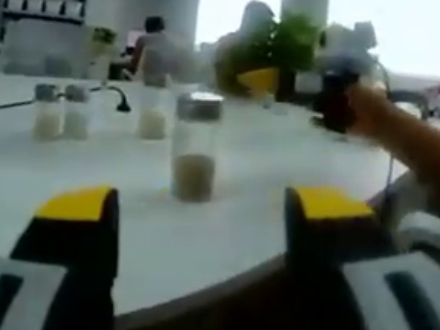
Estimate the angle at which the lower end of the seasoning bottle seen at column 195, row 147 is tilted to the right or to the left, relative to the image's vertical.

left by 5°

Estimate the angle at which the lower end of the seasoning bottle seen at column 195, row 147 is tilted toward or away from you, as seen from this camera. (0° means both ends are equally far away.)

away by 18°

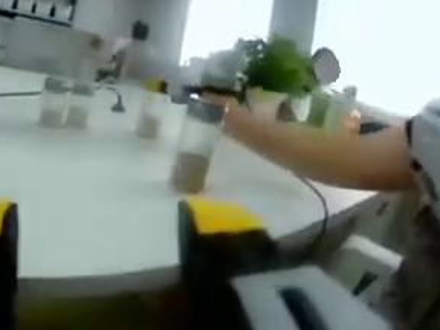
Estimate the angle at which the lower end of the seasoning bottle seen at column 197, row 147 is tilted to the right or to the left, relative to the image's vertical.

left by 14°

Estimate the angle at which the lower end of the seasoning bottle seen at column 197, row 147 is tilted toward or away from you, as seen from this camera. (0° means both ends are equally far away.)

away by 15°

